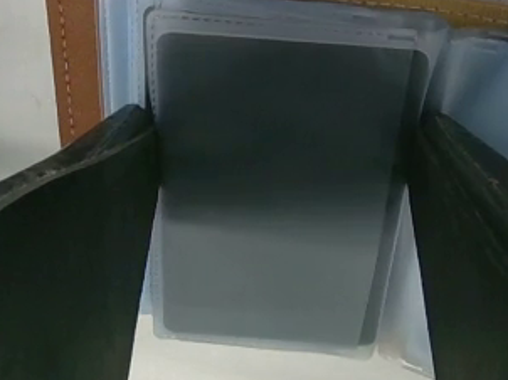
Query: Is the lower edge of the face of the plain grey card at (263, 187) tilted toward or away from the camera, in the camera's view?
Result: away from the camera
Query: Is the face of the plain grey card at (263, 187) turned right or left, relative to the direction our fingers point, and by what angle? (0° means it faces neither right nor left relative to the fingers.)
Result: 3° left
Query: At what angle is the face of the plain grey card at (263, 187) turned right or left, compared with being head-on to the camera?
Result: 7° left
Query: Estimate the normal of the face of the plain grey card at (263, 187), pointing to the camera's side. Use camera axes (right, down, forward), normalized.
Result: x=-0.11, y=0.62, z=-0.78
